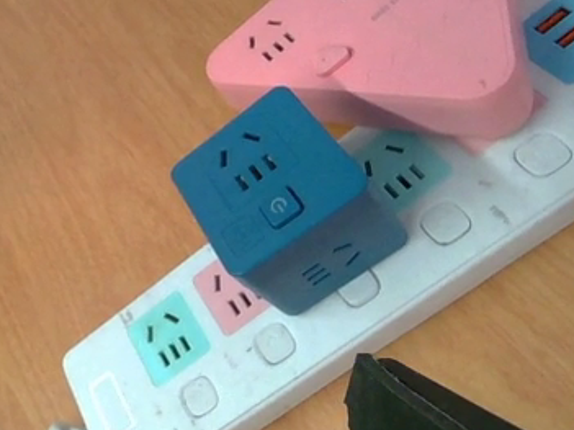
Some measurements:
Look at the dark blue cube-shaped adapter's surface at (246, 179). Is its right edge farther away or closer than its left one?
closer

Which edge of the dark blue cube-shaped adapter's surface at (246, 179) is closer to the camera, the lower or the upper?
the lower edge

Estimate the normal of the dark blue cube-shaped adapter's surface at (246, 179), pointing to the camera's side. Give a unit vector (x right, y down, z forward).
(-0.33, -0.34, -0.88)

